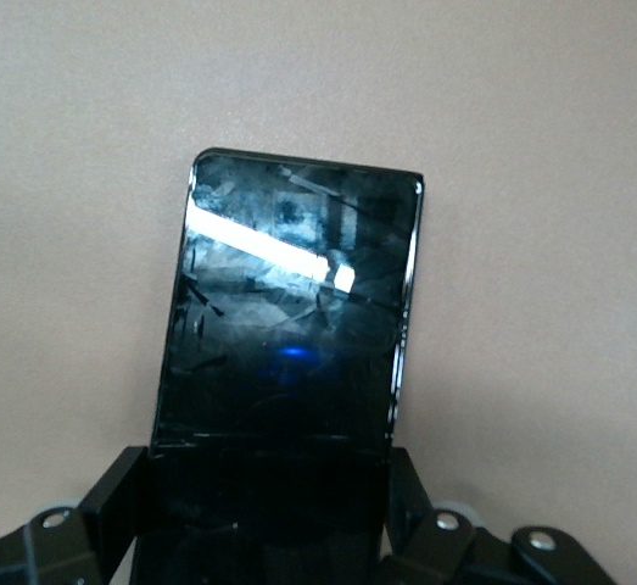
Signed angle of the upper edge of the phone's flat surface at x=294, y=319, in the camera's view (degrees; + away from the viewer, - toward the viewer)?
-3

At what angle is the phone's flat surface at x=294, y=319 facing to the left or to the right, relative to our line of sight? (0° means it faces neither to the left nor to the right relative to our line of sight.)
3° left.

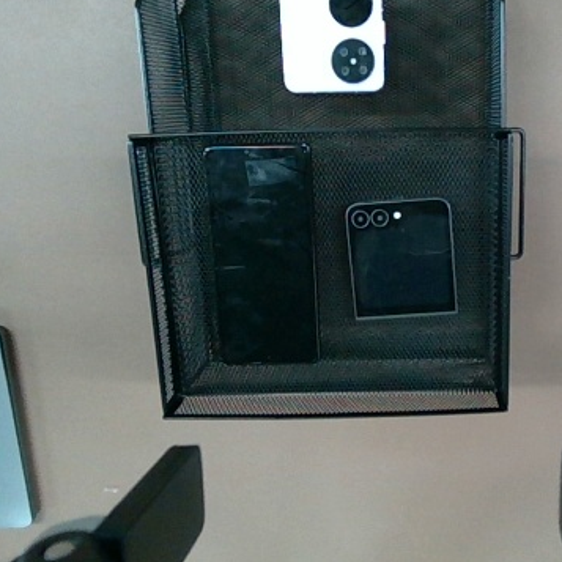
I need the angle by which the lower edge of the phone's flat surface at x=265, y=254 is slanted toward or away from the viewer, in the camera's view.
15° away.

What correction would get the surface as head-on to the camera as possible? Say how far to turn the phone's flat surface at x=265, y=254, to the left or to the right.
Turn it 15° right.

